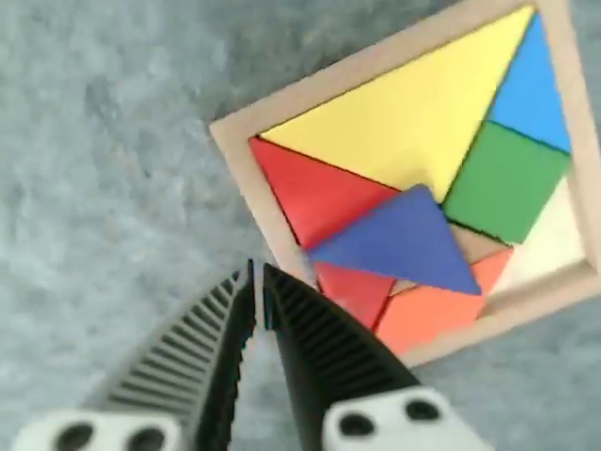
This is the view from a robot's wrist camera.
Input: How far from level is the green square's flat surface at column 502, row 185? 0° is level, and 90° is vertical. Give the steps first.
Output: Normal (right, down, forward): (-0.01, 0.31, -0.95)
Up: (-0.03, 0.32, -0.95)
Result: 1 degree
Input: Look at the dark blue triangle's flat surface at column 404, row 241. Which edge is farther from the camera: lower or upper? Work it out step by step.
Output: Normal (right, down, forward): (-0.01, 0.31, -0.95)
Result: Lower
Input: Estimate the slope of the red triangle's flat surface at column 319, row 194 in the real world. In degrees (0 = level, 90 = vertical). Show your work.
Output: Normal (right, down, forward): (0.00, 0.32, -0.95)
Up: (-0.03, 0.32, -0.95)
Result: 2 degrees
